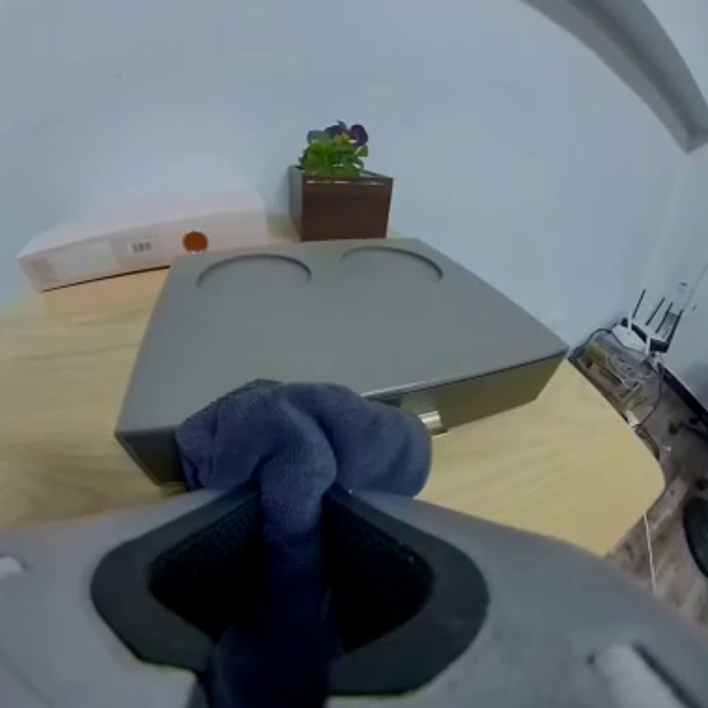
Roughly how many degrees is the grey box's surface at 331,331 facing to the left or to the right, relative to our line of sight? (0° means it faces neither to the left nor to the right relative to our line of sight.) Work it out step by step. Normal (right, down, forward): x=0.13, y=-0.76, z=-0.64
Result: To the right by 7 deg
